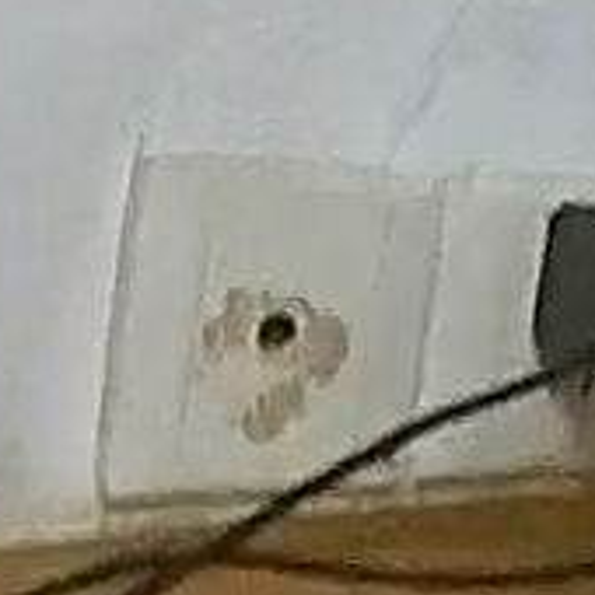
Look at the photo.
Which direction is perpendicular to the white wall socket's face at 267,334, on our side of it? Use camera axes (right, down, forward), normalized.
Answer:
x=0.56, y=0.16, z=-0.82
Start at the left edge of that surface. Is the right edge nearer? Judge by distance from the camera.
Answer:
No.
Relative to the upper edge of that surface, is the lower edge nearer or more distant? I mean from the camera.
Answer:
More distant.
